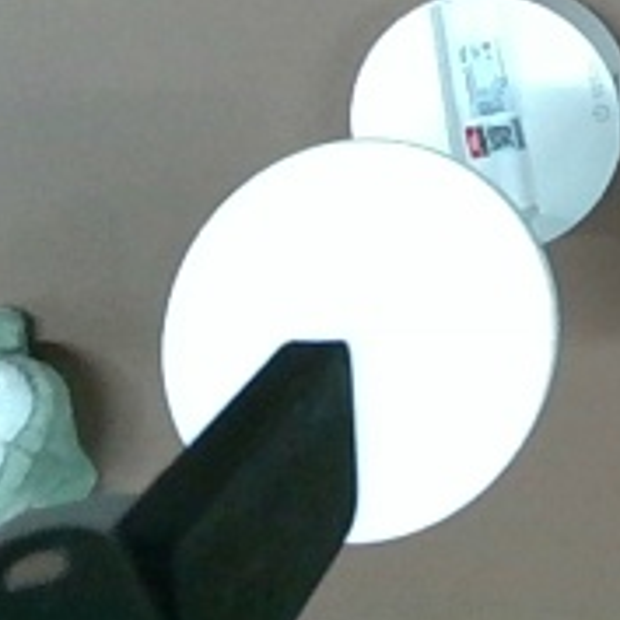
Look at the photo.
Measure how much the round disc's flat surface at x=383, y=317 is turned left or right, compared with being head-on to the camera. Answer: 12° left
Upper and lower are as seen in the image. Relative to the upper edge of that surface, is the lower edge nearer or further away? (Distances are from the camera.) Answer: further away
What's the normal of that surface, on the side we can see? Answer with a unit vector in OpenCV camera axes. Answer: [-0.25, 0.14, -0.96]
